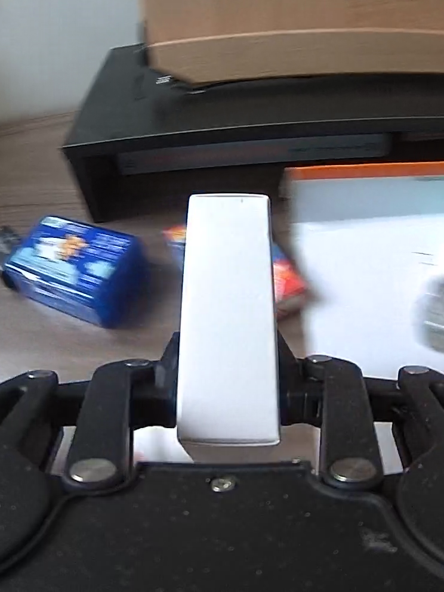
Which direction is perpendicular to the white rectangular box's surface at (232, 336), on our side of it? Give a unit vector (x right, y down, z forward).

(-0.05, -0.46, -0.89)

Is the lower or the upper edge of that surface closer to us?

The lower edge.

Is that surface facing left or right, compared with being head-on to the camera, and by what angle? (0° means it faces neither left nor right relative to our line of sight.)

Left by 2°.

